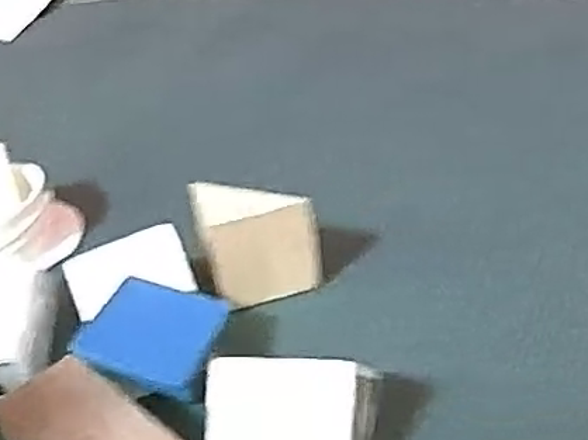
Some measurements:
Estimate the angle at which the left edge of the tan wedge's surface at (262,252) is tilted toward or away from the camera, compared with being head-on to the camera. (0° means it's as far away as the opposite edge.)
17° toward the camera
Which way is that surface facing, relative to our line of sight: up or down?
Down
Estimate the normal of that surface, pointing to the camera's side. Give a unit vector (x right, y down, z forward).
[0.28, 0.45, -0.85]
